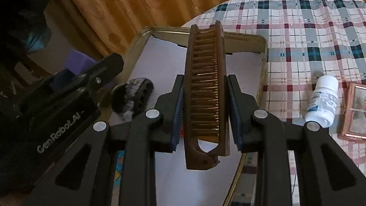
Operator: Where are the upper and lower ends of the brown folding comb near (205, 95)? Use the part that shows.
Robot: (206, 20) and (203, 169)
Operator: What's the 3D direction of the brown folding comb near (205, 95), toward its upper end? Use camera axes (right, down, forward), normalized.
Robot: (0.07, -0.98, 0.20)
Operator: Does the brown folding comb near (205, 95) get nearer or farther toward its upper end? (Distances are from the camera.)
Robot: Farther.
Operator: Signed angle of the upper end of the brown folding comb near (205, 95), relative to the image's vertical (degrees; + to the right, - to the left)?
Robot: 1
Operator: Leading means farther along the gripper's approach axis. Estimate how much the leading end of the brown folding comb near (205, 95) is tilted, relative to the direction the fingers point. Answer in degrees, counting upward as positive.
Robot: 41
